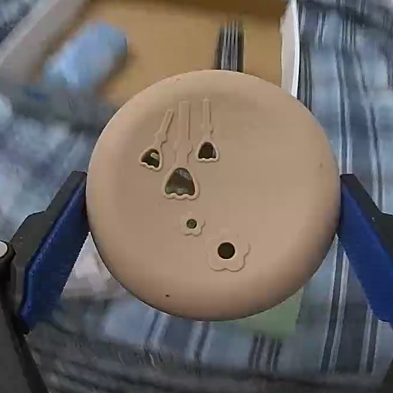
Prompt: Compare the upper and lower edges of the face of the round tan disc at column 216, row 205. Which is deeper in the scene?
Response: Upper

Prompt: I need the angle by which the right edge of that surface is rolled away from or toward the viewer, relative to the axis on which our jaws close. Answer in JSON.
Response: {"direction": "toward", "degrees": 2}

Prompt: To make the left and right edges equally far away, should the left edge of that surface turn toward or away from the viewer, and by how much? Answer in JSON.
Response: {"turn": "none", "degrees": 0}

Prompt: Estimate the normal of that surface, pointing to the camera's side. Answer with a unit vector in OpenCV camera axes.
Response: [-0.06, -0.18, -0.98]

